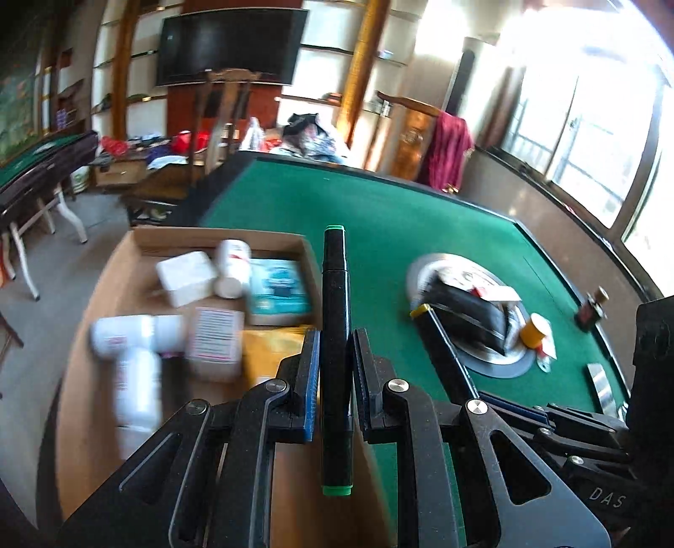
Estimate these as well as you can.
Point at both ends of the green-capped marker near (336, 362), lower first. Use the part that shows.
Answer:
(338, 496) and (334, 225)
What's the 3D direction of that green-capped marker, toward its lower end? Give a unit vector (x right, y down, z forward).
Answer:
[0.02, 0.83, -0.56]
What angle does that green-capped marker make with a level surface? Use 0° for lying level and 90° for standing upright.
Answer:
14 deg.
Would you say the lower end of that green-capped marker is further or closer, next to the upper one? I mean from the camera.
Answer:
Closer.
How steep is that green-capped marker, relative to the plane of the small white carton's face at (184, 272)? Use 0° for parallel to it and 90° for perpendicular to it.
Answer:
14 deg.
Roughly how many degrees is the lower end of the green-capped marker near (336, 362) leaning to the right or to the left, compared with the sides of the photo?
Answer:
1 deg right.
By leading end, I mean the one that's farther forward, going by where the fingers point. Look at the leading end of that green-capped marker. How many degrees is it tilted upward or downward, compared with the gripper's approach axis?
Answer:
41 deg up.
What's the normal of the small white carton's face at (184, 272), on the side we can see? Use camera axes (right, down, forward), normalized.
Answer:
[0.28, -0.73, -0.63]
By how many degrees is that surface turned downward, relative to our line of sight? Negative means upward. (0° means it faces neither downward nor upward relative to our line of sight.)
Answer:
-47
